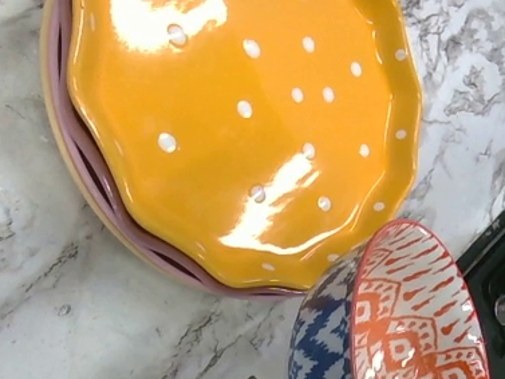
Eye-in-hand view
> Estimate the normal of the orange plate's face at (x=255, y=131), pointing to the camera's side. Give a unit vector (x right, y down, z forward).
[0.49, -0.09, -0.87]
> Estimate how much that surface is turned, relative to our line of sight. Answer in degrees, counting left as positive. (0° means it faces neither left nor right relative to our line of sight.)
-30
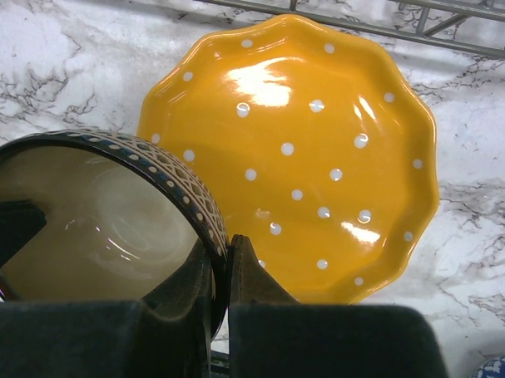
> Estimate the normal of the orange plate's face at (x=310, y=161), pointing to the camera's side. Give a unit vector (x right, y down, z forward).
[-0.12, 0.23, -0.97]
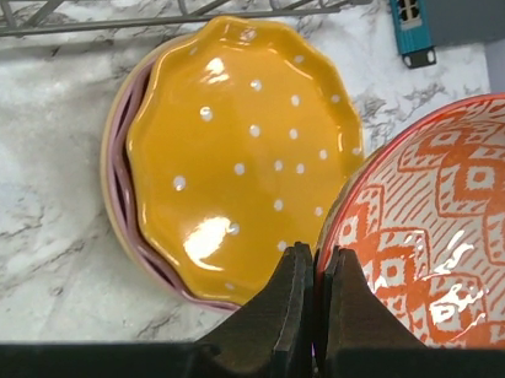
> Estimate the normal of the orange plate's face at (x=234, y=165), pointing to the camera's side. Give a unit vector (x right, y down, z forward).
[0.58, -0.01, -0.81]
